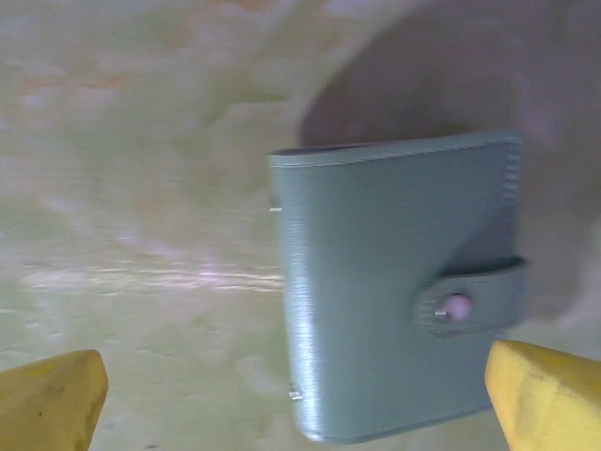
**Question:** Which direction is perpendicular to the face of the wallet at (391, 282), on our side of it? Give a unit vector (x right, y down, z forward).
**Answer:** [0.12, 0.33, -0.94]

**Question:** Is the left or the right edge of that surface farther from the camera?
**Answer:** right

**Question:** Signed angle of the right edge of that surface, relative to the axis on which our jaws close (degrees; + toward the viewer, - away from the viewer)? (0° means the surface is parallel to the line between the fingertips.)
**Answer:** -5

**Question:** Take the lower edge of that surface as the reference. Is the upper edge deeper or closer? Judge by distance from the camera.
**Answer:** closer

